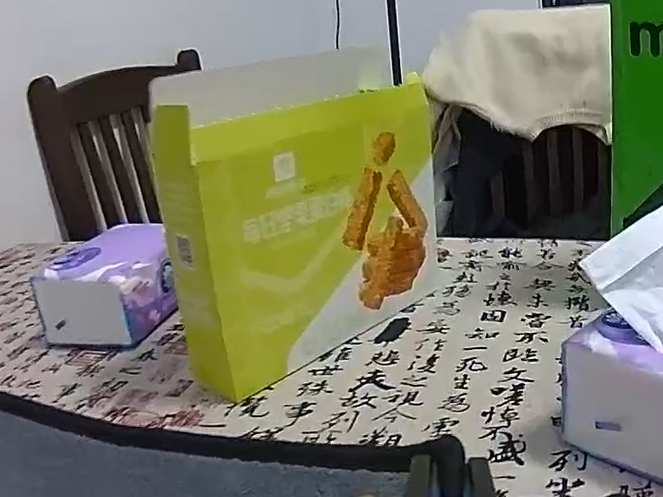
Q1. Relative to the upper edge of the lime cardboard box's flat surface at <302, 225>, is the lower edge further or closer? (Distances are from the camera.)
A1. Further

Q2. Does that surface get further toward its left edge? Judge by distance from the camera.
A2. No

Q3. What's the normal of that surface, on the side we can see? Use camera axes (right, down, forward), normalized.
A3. (0.70, 0.17, -0.70)

